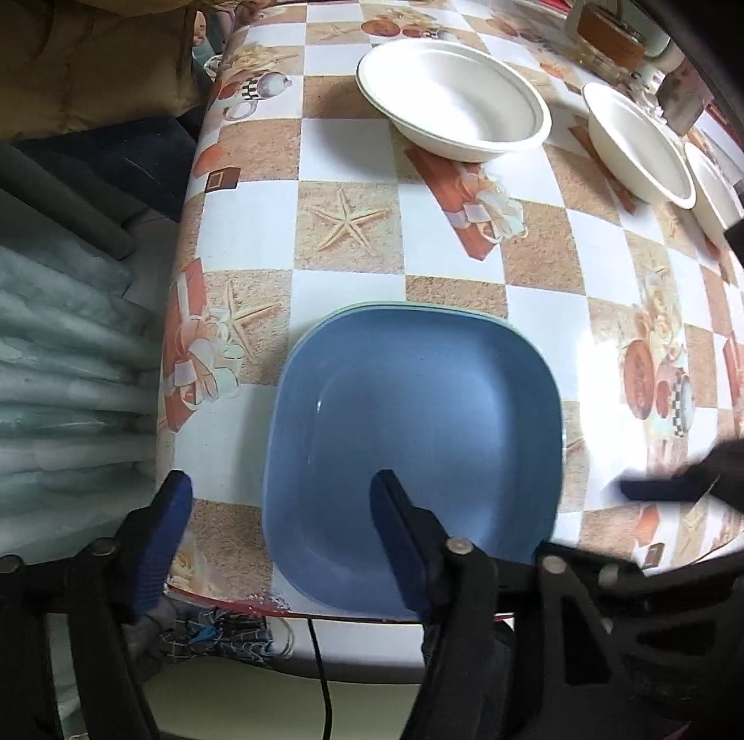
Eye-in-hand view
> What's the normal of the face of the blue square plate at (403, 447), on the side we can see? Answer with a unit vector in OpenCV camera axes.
[0.05, -0.12, -0.99]
